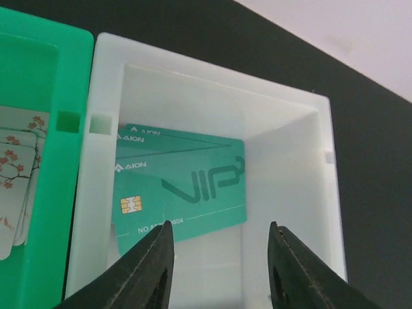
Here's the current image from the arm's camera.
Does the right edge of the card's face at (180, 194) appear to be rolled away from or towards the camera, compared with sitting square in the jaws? Away
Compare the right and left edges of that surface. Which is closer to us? Left
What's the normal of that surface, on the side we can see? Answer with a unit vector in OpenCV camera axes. (0.42, -0.17, -0.89)
